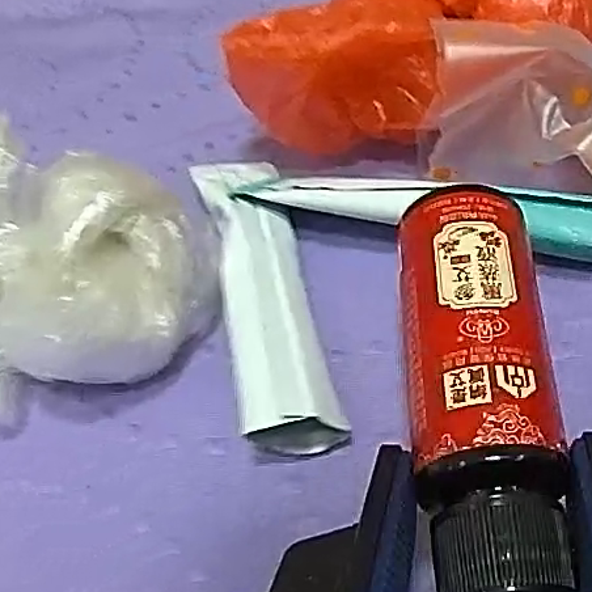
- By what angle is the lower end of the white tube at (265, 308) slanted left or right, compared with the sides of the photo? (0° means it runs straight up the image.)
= 13° right
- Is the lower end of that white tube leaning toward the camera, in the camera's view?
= yes
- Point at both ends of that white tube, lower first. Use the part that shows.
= (302, 458) and (233, 157)
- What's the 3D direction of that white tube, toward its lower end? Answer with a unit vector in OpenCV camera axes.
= (0.18, 0.67, -0.72)
